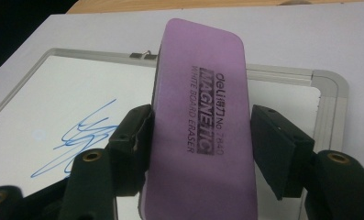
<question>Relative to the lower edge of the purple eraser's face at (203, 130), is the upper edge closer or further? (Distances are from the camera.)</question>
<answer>further</answer>
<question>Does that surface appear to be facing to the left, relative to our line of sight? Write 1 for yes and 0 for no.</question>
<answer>0</answer>
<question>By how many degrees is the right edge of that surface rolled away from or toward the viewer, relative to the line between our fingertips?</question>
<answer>away from the viewer by 10 deg</answer>
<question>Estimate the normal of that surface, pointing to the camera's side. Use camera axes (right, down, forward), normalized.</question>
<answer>[0.18, -0.38, -0.91]</answer>
